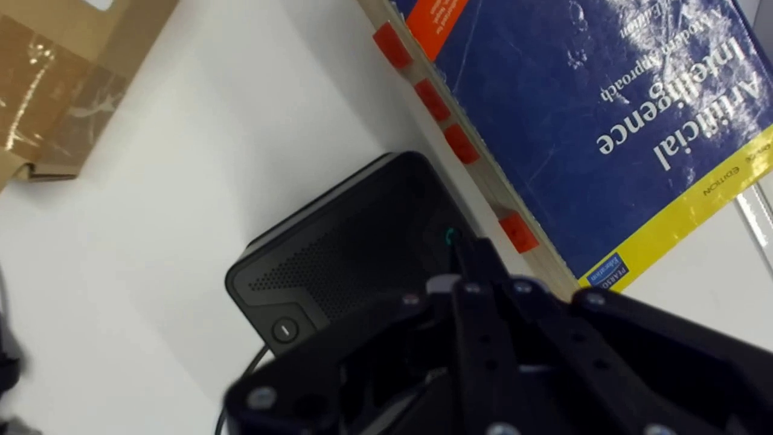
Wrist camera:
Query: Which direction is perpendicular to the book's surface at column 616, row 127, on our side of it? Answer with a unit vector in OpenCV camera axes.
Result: x=0.14, y=0.09, z=-0.99
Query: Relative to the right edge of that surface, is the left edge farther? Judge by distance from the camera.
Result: no
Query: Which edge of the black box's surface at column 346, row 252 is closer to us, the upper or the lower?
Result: upper
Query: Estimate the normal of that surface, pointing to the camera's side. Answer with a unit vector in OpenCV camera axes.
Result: x=0.14, y=0.07, z=-0.99
